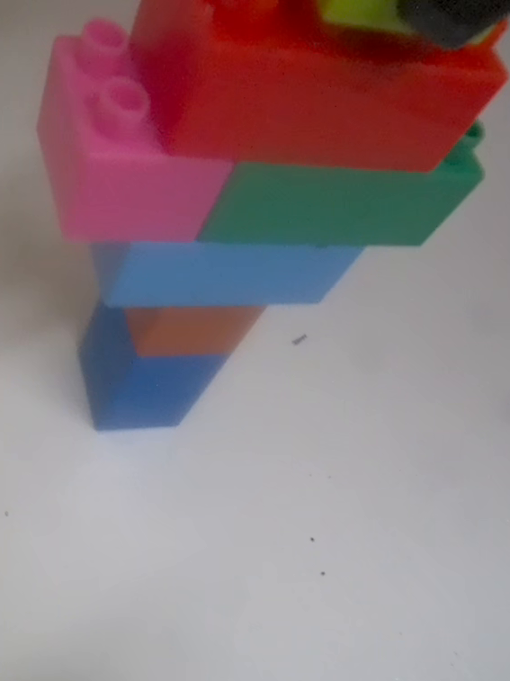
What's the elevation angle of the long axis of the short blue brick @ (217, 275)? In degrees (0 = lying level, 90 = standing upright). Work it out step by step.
Ends: left (91, 278); right (357, 272)
Axis, right to left (right, down, forward): [-0.84, 0.00, -0.54]
Up: [0.47, -0.59, -0.66]
Result: 2°.
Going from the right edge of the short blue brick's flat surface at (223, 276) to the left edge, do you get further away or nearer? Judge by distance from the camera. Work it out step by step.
Normal (right, down, forward): [0.33, 0.78, -0.53]
Result: Nearer.
